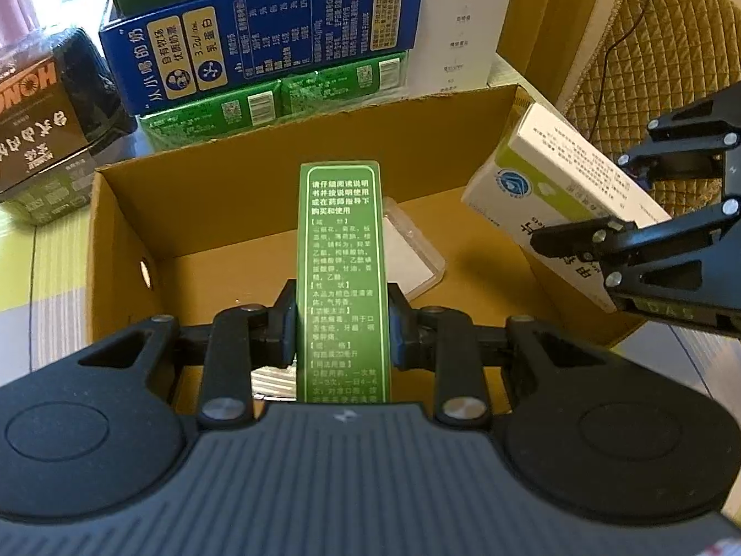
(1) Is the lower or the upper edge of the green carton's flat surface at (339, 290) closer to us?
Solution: Lower.
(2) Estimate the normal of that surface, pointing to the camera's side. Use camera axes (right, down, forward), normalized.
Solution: x=0.06, y=-0.26, z=-0.97
